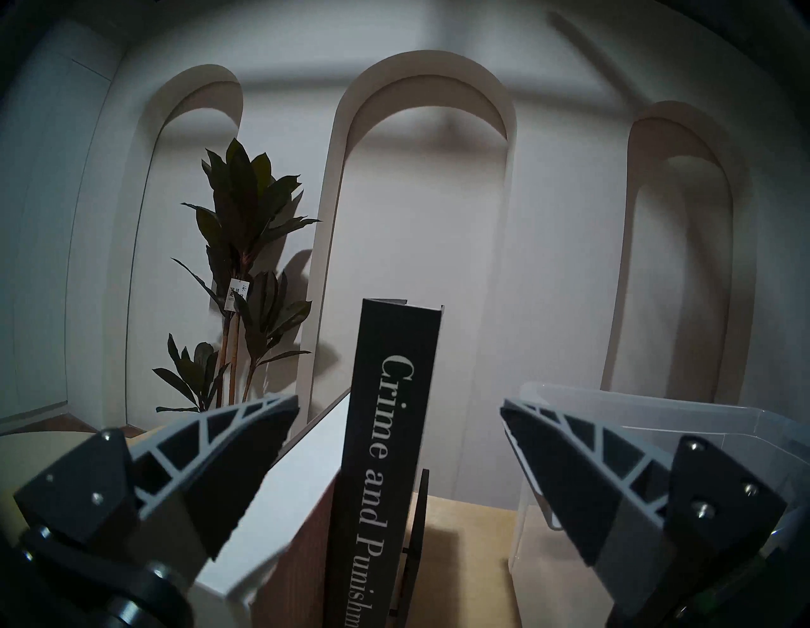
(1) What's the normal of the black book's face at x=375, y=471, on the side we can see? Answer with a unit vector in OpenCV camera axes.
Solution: x=-0.07, y=0.07, z=-1.00
